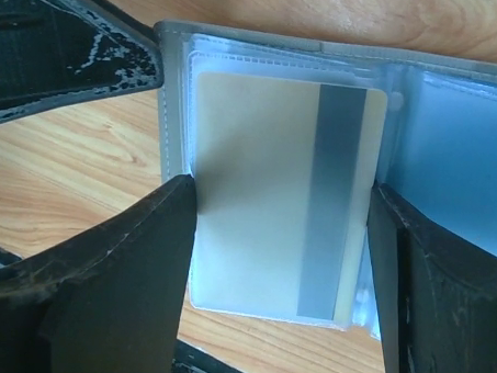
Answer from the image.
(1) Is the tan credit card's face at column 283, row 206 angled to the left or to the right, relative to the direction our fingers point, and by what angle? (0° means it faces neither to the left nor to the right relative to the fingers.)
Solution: 5° left
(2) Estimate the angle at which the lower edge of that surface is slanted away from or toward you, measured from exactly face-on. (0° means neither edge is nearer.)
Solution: 31° away
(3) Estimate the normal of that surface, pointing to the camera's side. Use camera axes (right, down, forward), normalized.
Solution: [-0.18, 0.48, -0.86]
